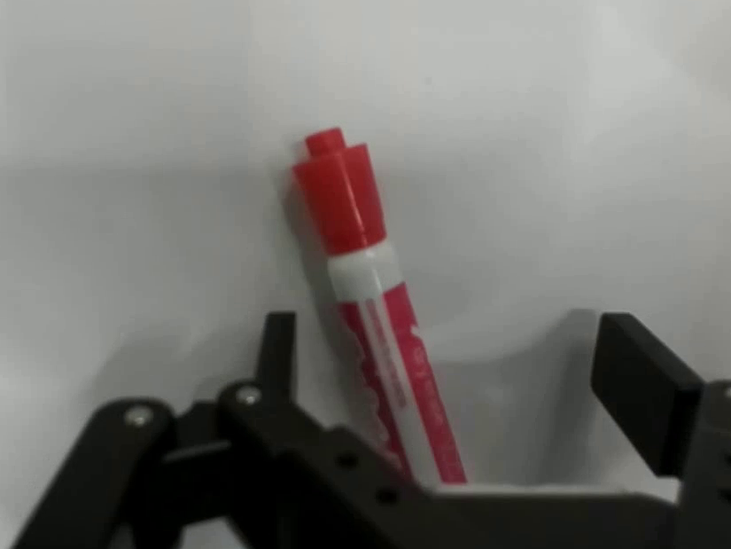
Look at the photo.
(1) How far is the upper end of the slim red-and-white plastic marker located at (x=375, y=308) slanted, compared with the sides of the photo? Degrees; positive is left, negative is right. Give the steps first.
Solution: Ends: upper (x=319, y=132); lower (x=434, y=492)
Result: 18
